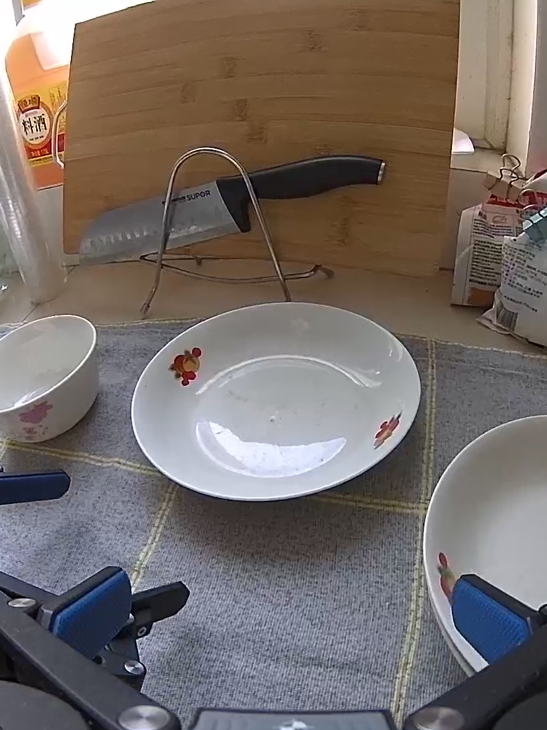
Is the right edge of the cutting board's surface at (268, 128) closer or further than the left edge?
closer
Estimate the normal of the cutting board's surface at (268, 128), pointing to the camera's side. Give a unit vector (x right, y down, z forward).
(-0.35, 0.28, -0.89)
